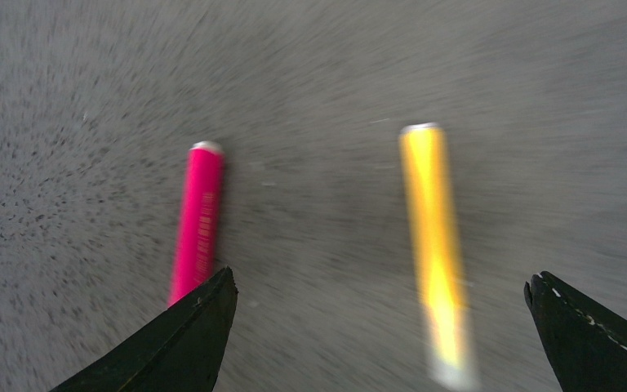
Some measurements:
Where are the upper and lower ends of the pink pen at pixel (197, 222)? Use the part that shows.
(210, 141) and (183, 306)
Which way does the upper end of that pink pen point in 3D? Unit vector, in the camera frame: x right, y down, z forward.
(0.06, -0.95, 0.32)
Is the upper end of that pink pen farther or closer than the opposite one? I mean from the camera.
farther
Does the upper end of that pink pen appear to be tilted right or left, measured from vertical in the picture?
right
